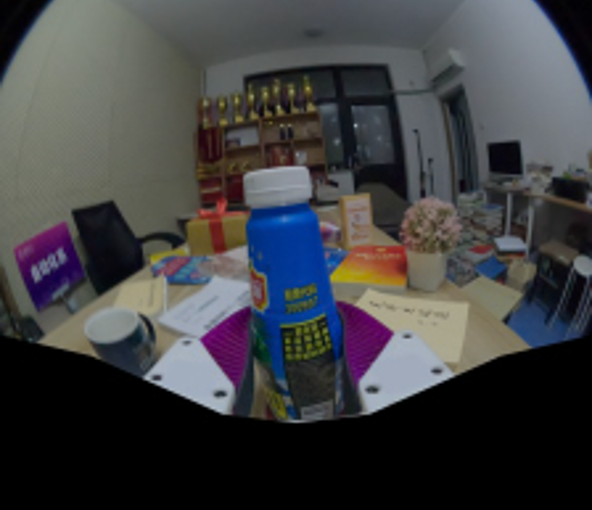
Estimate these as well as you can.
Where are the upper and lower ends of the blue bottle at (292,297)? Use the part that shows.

(278,167) and (308,420)

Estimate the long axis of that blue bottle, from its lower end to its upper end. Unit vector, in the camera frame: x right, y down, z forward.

(-0.11, -0.99, -0.11)

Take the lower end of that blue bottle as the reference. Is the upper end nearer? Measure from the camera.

Yes

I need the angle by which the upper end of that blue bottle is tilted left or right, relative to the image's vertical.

7° left

